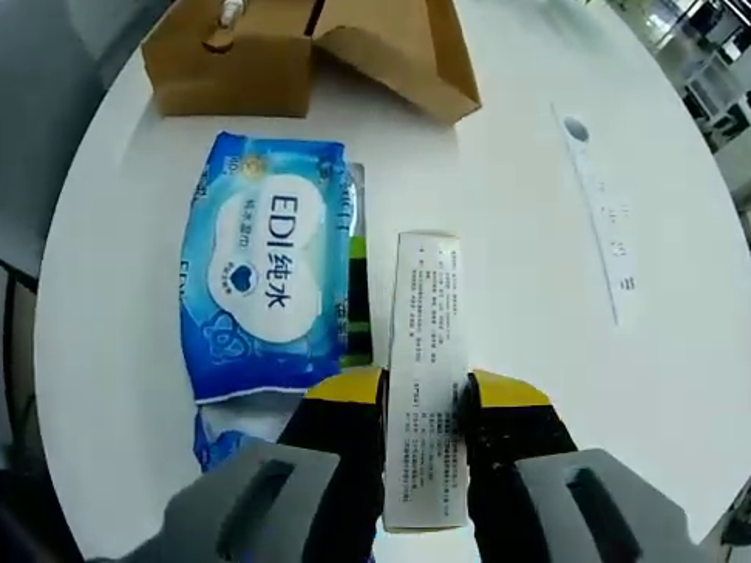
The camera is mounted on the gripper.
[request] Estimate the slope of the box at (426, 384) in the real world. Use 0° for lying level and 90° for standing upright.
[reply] 11 deg
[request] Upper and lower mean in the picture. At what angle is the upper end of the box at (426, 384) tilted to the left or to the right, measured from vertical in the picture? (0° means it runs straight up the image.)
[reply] 0 deg
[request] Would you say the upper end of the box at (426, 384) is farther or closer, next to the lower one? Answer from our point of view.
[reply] farther
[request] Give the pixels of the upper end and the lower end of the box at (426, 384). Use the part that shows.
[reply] (425, 232) and (427, 531)
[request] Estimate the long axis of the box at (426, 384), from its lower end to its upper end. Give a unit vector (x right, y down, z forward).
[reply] x=0.08, y=-0.89, z=0.44
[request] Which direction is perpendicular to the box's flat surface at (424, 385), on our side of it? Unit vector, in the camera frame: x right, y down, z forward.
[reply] x=-0.02, y=-0.44, z=-0.90
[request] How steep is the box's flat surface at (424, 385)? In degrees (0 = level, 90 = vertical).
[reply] 15 deg
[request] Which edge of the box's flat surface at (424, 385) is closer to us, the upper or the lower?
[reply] the lower edge
